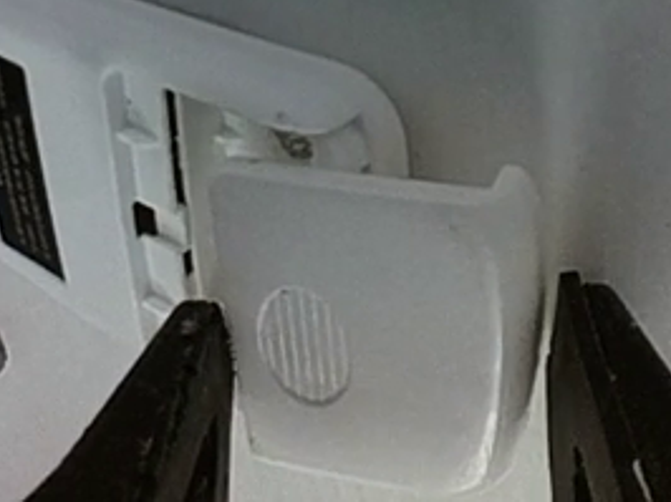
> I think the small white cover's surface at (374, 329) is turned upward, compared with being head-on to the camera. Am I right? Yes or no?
No
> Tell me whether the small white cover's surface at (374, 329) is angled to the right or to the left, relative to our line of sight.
Left
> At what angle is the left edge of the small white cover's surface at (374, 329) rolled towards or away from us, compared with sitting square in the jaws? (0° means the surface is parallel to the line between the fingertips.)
15 degrees away
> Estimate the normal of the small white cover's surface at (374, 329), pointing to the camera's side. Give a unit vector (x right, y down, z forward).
(-0.31, 0.48, -0.82)
